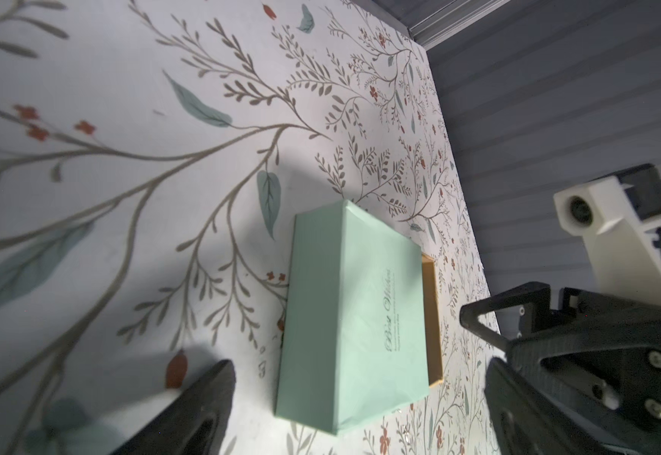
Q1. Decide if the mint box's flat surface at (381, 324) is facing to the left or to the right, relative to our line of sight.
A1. right

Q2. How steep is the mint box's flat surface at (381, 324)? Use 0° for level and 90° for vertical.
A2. 4°

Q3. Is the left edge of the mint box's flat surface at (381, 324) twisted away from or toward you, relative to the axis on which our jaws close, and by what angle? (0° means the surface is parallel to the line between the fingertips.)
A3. 51° toward

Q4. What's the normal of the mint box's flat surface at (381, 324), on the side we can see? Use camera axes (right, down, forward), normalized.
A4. (0.71, -0.20, -0.68)

